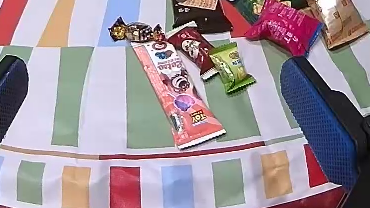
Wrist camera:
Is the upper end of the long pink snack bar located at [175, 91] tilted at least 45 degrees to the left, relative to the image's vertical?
no

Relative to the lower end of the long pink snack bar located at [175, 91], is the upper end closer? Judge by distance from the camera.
no

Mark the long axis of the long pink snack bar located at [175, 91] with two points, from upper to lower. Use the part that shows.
[148, 36] and [202, 145]

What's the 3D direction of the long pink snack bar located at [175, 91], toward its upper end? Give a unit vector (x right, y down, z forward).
(-0.40, -0.79, 0.46)

